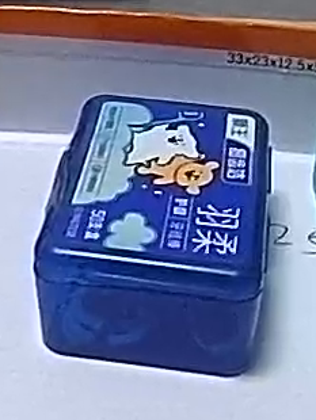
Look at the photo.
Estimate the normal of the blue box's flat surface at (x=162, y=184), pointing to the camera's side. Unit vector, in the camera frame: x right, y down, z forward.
(0.05, -0.83, -0.56)
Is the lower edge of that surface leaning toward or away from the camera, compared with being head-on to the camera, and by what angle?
57° toward the camera
